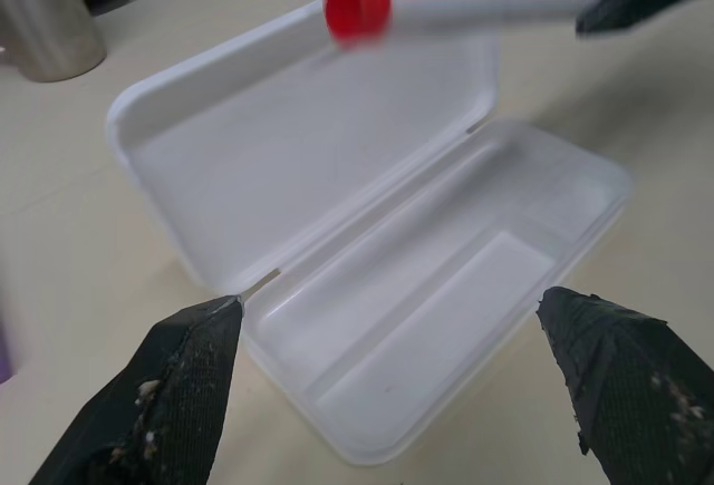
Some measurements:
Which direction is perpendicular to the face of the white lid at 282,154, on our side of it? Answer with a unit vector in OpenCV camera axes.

x=0.67, y=0.35, z=-0.66

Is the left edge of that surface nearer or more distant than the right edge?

Nearer

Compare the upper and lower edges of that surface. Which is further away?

Lower

